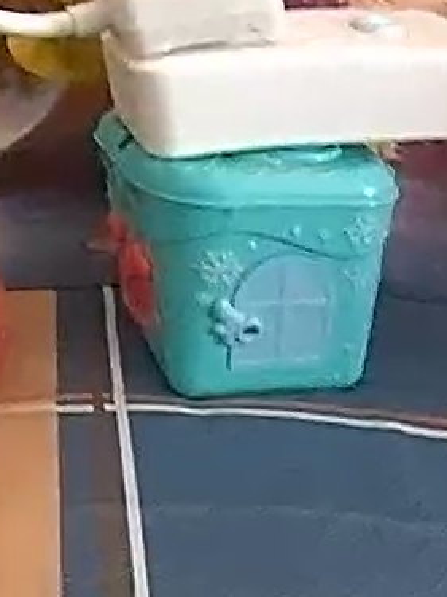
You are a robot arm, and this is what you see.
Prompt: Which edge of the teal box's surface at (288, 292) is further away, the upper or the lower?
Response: the lower edge

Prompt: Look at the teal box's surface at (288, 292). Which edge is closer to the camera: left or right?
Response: the left edge

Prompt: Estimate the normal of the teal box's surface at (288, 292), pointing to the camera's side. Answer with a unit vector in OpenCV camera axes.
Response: (0.30, 0.52, -0.80)

